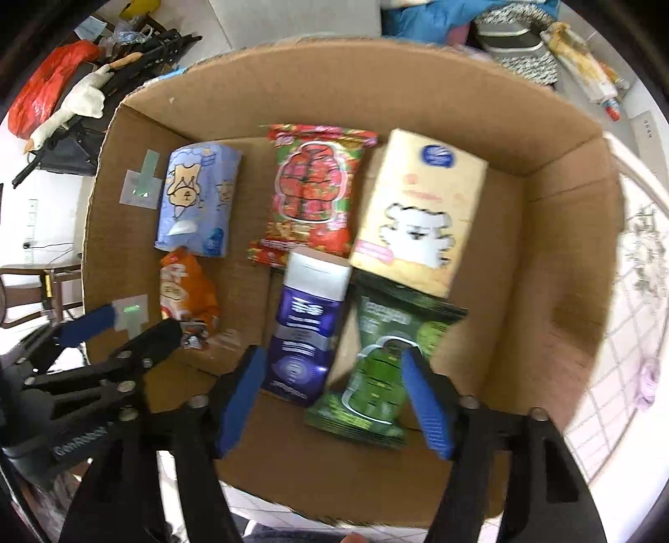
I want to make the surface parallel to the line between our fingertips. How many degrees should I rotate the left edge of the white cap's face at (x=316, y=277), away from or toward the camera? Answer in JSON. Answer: {"turn": "toward", "degrees": 10}
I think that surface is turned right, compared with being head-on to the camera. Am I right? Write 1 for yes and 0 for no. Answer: 0
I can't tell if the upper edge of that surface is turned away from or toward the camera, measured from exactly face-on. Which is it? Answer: toward
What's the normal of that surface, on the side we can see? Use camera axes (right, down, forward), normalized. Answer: x=-0.17, y=0.20, z=-0.97
